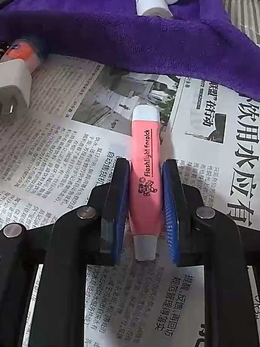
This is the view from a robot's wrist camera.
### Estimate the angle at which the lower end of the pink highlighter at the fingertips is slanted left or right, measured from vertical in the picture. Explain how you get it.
Ends: lower (145, 261); upper (147, 104)
Result: 1 degree left

